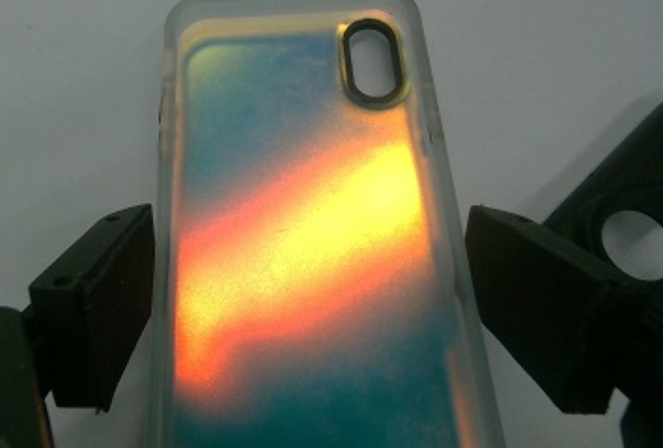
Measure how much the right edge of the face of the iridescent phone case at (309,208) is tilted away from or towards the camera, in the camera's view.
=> 4° away
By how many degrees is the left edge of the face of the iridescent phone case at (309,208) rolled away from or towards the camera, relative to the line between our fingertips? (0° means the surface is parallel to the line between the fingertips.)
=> 2° away
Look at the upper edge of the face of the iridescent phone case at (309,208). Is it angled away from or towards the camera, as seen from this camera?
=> Away
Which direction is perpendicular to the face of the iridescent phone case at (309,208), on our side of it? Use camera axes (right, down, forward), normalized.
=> x=0.11, y=-0.30, z=-0.95
